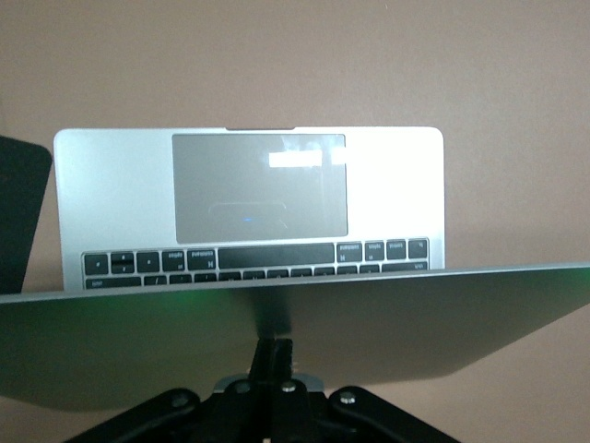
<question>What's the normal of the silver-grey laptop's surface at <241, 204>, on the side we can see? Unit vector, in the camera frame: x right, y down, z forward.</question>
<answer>(0.12, 0.01, -0.99)</answer>
